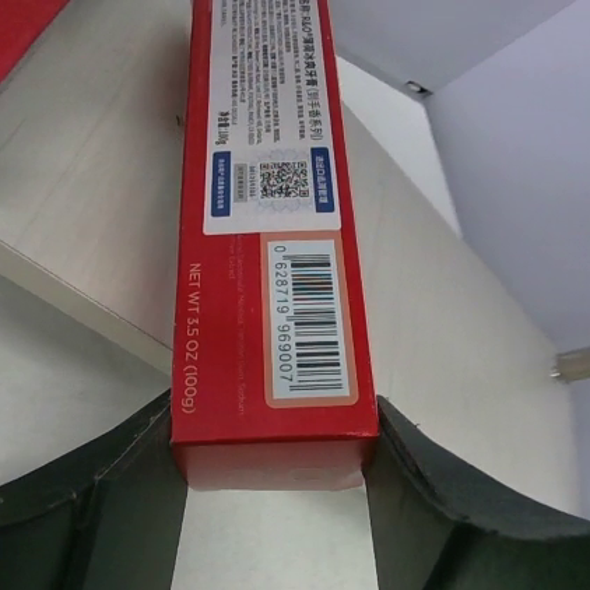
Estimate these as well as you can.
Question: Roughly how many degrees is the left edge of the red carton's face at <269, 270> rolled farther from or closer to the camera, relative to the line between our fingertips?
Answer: Closer by 2 deg

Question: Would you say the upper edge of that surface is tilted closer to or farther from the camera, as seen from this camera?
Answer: Farther

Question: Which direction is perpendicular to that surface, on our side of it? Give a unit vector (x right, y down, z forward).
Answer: [0.02, -0.50, -0.87]

